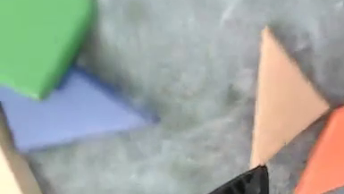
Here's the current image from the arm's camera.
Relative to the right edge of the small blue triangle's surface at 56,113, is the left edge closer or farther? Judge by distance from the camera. farther
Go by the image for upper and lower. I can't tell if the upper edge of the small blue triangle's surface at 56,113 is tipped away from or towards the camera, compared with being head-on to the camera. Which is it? towards the camera
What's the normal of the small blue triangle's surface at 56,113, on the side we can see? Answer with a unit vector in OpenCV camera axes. [-0.25, 0.23, -0.94]
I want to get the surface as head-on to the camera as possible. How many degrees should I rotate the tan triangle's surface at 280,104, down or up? turn it up by 12 degrees
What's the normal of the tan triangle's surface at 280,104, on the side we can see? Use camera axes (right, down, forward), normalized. [-0.29, 0.19, -0.94]
